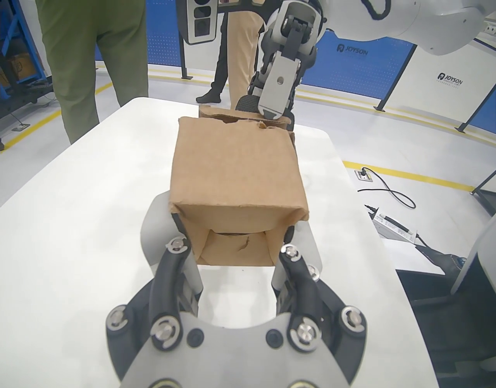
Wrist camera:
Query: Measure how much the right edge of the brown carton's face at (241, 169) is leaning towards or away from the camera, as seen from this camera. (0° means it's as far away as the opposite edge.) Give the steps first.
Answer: Normal (right, down, forward): [0.12, -0.54, -0.83]
Result: 7 deg away
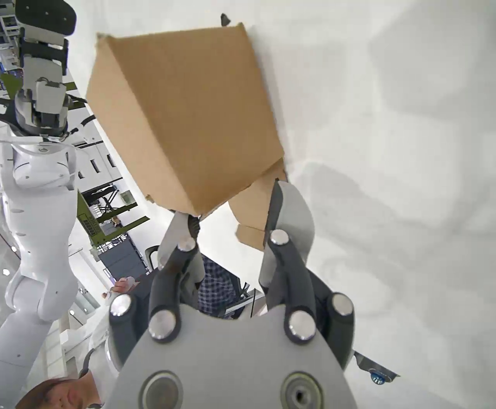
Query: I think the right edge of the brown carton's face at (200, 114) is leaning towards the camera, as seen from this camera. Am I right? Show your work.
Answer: Normal (right, down, forward): [0.63, 0.13, -0.77]
Result: no
